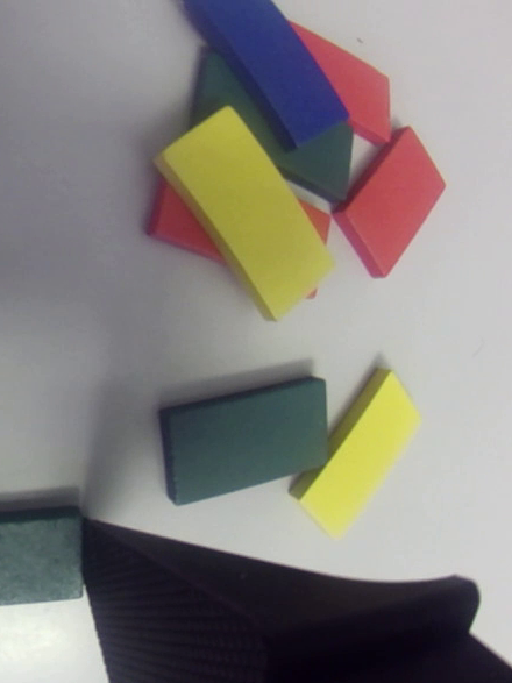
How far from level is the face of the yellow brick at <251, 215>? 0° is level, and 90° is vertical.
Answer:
1 degree
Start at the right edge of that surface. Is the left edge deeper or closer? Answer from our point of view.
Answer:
Closer
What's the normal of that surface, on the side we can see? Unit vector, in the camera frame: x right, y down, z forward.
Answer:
(0.48, 0.09, -0.87)
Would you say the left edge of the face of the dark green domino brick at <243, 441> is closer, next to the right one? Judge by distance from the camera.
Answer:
Yes
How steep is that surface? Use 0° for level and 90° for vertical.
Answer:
1 degree
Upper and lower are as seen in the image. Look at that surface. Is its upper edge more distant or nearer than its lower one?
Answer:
Nearer
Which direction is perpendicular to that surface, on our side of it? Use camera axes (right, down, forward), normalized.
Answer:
(0.48, 0.08, -0.87)
